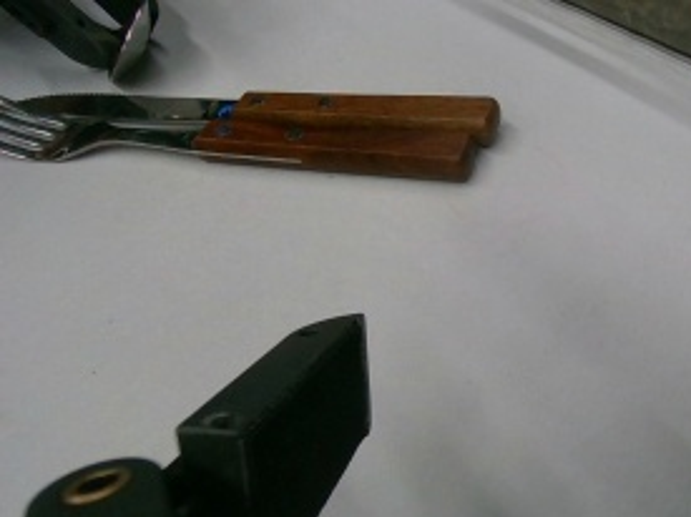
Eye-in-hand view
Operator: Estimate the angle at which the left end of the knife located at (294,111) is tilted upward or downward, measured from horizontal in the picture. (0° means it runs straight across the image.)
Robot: Up by 1 deg.
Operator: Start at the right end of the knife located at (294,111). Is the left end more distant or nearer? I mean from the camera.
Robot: More distant.
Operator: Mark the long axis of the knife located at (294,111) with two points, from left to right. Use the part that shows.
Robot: (20,108) and (498,112)
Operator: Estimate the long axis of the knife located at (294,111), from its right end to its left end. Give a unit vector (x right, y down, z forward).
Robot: [-0.86, -0.05, 0.51]
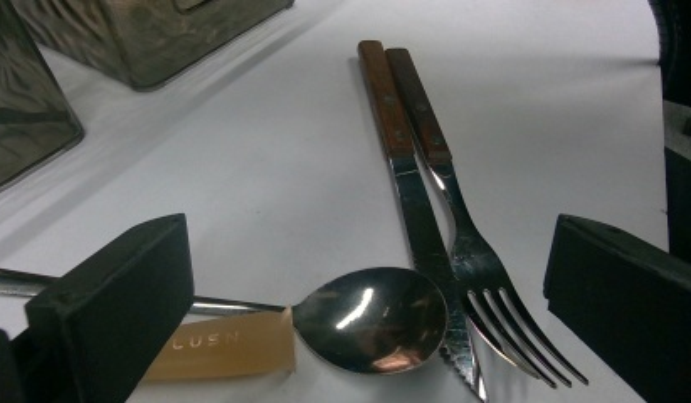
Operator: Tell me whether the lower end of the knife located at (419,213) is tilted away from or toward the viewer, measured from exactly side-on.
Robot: Toward.
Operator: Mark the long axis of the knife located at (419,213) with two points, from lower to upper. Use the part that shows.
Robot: (479,401) and (364,41)
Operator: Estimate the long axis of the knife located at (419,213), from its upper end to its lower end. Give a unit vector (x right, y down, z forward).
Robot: [0.15, 0.81, -0.56]
